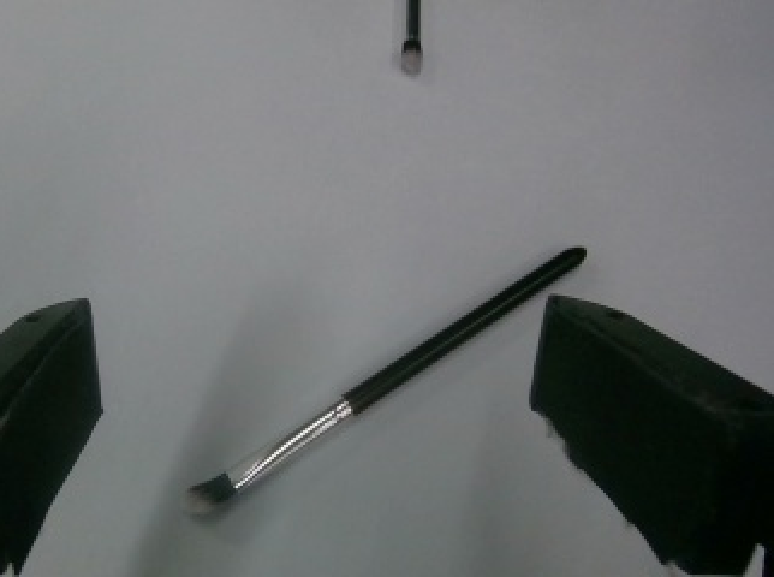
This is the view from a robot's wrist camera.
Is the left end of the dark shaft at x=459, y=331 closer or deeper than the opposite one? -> closer
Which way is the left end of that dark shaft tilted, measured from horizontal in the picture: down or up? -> down
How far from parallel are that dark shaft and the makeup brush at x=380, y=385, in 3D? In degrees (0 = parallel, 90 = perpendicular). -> 2 deg
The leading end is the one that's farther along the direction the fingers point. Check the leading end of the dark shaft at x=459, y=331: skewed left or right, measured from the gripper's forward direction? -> right
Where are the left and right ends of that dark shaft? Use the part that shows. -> x=350, y=405 and x=583, y=248
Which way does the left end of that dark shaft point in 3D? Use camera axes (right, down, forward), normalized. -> [-0.77, 0.48, -0.42]
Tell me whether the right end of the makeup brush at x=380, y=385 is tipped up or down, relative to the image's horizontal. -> up
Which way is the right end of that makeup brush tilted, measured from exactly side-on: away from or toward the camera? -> away
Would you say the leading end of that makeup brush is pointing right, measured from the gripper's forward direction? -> yep
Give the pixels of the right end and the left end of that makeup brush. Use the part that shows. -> x=583, y=249 and x=188, y=511
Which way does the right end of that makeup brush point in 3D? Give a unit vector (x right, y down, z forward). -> [0.78, -0.49, 0.39]
